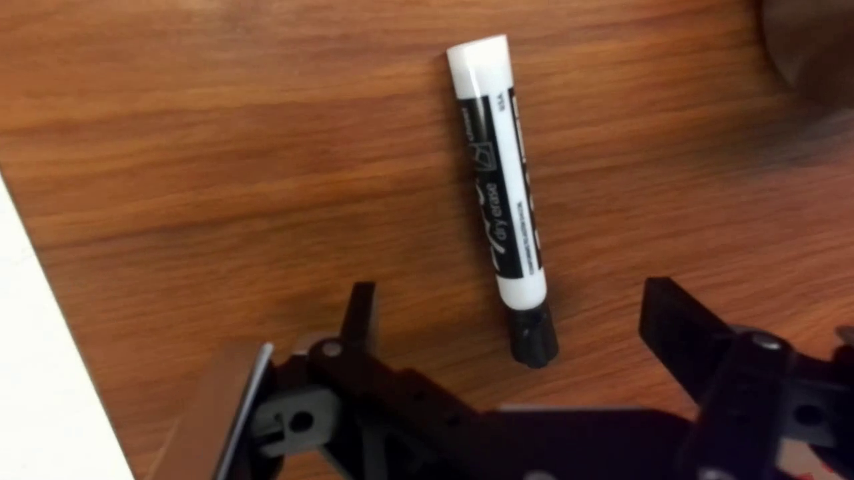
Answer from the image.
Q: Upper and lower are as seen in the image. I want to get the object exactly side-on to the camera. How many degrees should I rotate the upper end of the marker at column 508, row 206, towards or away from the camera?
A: Turn it away from the camera by 21°
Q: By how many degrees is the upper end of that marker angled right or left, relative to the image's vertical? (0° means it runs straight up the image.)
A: Left by 11°
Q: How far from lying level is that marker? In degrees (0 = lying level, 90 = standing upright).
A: 1°
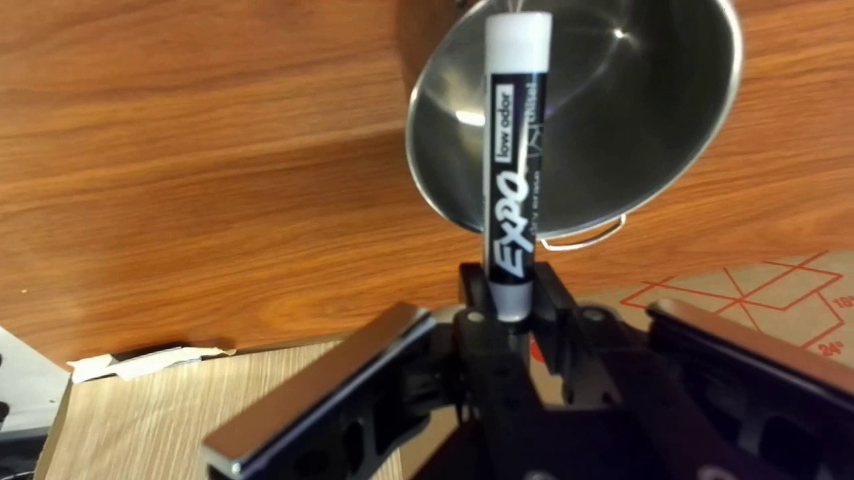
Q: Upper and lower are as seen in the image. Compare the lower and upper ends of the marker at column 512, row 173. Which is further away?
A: The lower end
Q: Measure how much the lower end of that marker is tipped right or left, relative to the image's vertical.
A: Left by 2°
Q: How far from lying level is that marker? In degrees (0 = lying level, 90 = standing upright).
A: 26°
